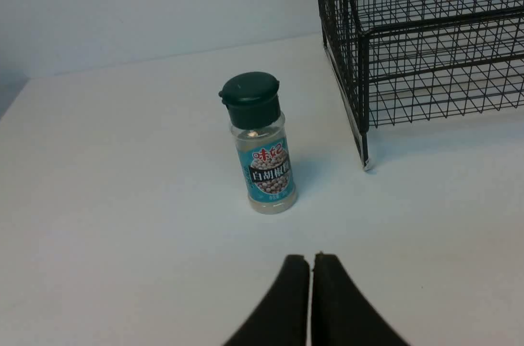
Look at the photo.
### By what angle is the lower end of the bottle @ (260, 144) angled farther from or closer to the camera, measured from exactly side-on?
31 deg farther.

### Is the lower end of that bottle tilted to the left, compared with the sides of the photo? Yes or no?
No.

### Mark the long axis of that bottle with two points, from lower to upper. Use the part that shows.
(274, 213) and (245, 73)

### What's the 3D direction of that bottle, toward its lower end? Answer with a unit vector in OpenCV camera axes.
x=0.18, y=0.81, z=0.56

